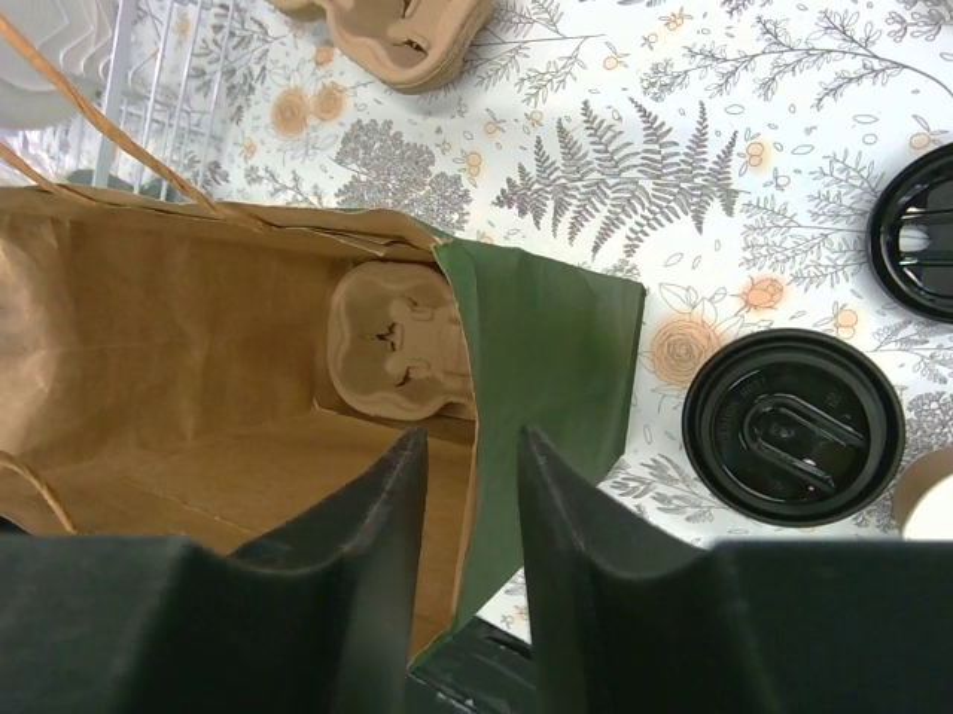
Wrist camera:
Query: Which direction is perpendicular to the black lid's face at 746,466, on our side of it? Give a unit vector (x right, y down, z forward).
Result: (-0.44, 0.04, -0.90)
